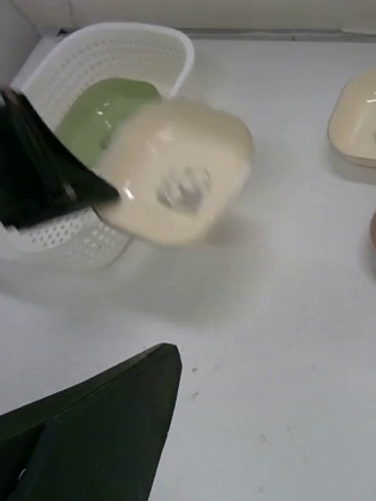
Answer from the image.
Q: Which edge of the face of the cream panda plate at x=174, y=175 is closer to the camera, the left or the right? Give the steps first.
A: Normal (right, down, forward): (-0.40, -0.32, -0.86)
Result: Right.
